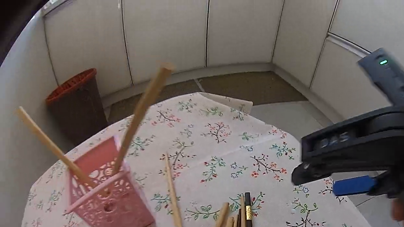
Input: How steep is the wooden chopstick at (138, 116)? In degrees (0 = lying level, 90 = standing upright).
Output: 51°
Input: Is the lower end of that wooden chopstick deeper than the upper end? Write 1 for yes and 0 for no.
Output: 1
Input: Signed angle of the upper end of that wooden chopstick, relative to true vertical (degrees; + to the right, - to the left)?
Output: 32
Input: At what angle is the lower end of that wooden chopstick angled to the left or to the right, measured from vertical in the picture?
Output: left by 27°
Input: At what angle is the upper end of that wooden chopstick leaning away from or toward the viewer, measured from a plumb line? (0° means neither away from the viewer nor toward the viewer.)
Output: toward by 28°
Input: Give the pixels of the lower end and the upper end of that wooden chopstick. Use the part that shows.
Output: (114, 173) and (169, 64)
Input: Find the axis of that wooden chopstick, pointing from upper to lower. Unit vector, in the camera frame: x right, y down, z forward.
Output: [-0.55, 0.62, 0.56]
